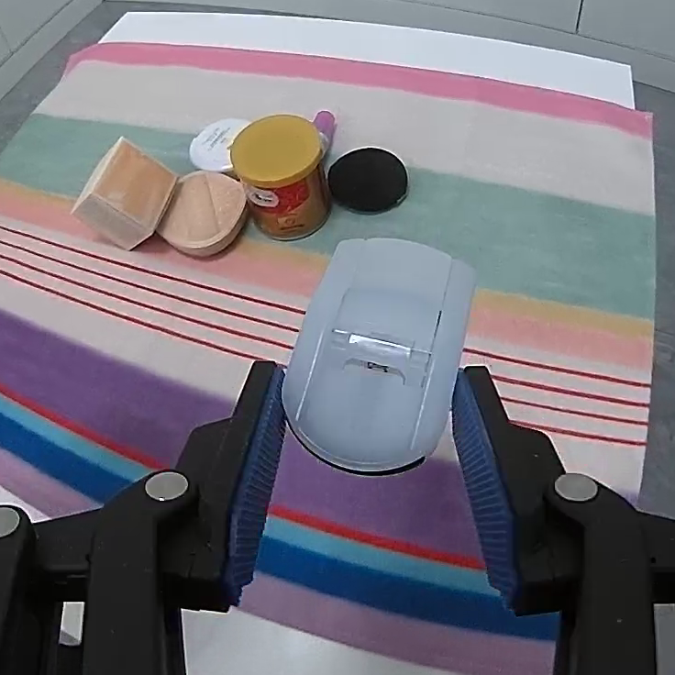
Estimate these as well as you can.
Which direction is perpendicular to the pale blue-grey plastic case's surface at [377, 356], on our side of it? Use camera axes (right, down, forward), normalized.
[0.02, -0.38, -0.93]

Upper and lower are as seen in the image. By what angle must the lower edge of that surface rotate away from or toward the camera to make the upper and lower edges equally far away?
turn it 20° away from the camera

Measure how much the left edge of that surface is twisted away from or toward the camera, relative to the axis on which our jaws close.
3° toward

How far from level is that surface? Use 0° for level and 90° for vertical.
8°

